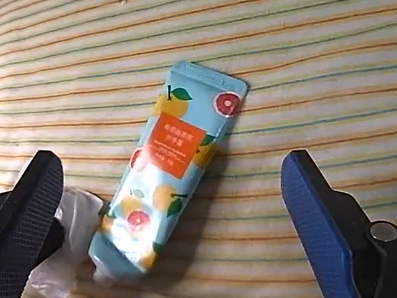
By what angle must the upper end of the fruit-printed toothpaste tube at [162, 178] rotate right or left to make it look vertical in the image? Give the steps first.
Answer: Ends: upper [214, 67]; lower [107, 285]
Result: turn it 26° left
